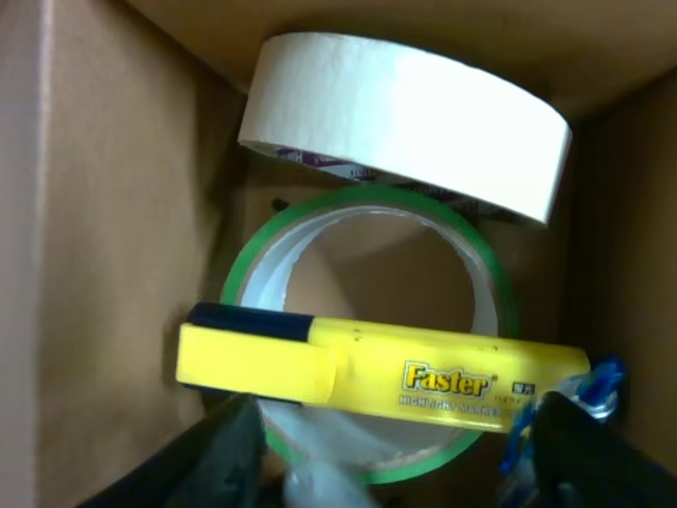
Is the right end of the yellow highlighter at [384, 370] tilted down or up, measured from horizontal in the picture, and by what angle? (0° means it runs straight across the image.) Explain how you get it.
Ends: right [588, 395]; left [177, 343]
Result: Down by 7 degrees
